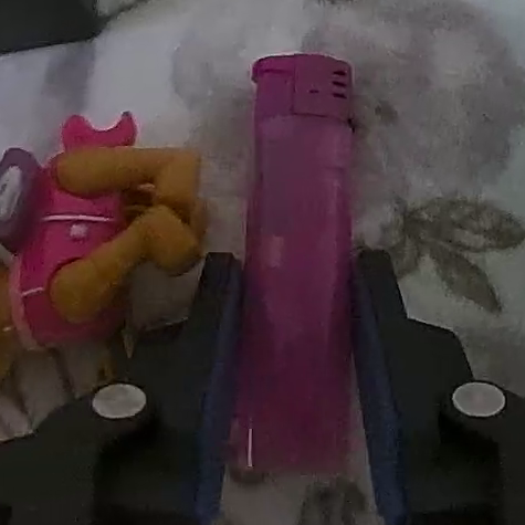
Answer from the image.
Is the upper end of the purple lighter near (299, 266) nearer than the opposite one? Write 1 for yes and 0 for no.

0

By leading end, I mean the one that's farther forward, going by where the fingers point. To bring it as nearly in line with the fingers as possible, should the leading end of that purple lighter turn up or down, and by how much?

Turn it 51° down.

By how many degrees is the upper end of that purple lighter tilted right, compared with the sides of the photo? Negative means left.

2

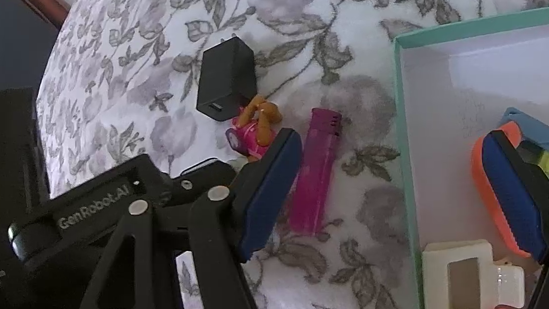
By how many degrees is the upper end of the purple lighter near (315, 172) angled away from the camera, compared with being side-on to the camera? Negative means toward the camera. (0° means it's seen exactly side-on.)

-3

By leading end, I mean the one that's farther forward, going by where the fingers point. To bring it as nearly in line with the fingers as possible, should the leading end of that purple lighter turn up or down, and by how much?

Turn it 52° down.

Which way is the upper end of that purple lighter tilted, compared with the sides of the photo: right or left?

Right.

